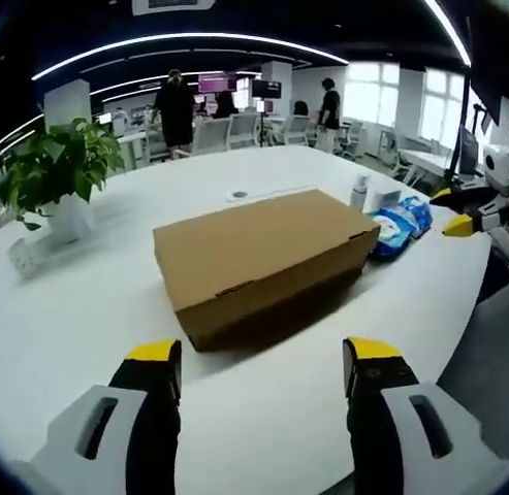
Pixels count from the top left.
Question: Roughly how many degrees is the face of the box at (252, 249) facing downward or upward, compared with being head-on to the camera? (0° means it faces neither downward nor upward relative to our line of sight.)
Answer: Up by 53 degrees

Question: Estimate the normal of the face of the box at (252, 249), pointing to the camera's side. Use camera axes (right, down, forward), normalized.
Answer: [-0.02, -0.80, -0.60]

